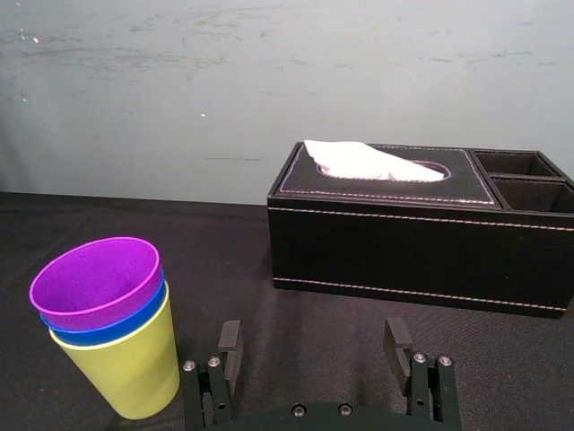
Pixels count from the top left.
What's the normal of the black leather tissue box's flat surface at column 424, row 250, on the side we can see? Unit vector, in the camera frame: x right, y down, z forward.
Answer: (-0.21, 0.52, -0.83)
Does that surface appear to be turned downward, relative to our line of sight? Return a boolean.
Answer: true
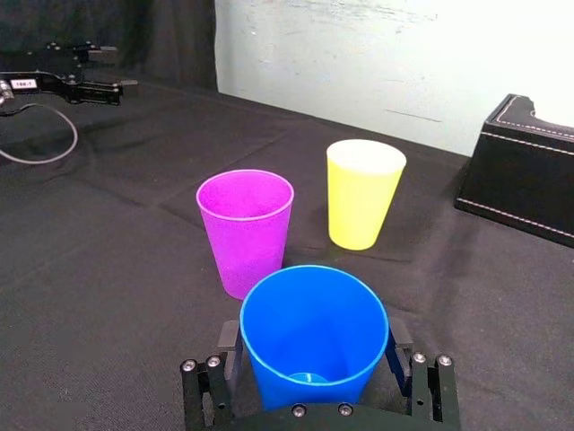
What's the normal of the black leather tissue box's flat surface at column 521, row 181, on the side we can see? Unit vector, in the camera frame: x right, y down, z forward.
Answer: (-0.61, 0.45, -0.65)
